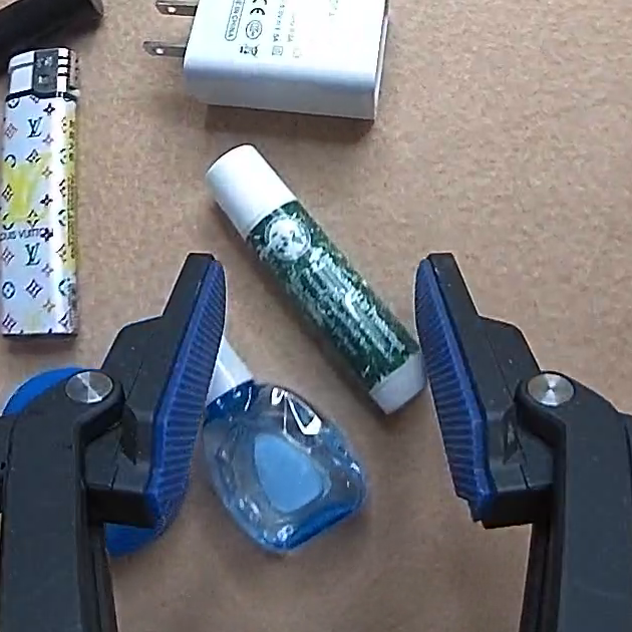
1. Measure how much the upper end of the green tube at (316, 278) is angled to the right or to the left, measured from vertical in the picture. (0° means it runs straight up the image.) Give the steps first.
Ends: upper (222, 155); lower (414, 398)
Result: 38° left
